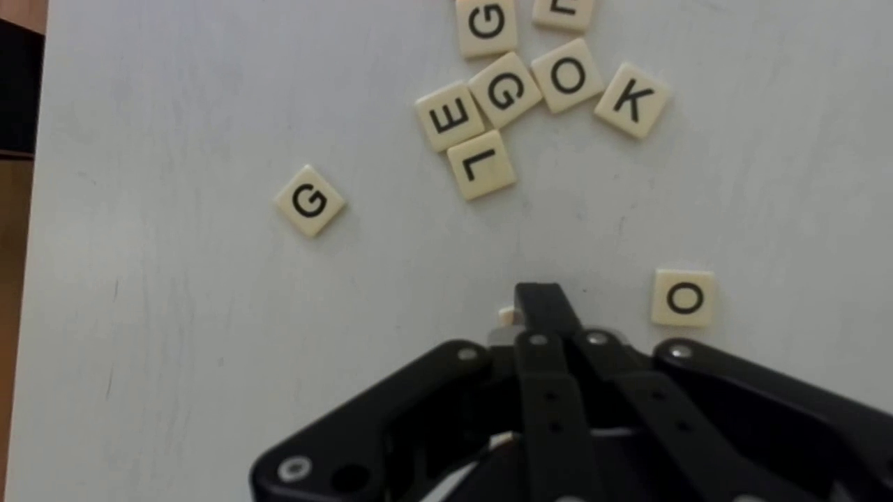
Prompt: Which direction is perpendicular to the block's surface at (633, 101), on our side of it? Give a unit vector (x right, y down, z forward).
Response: (-0.10, 0.12, -0.99)

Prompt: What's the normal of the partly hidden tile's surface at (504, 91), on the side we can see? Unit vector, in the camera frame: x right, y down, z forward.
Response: (-0.09, 0.12, -0.99)

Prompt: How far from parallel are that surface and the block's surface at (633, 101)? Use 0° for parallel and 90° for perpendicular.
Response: 1°

